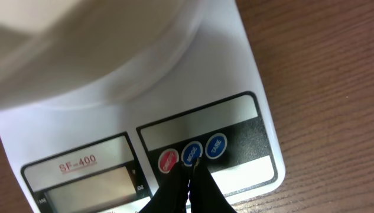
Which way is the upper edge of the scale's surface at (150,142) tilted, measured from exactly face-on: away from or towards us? Towards us.
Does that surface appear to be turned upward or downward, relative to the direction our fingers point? Upward.
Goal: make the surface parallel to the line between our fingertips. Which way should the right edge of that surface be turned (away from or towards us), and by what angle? Turn it 1° away from us.
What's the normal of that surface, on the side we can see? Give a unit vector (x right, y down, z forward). (-0.03, 0.12, -0.99)
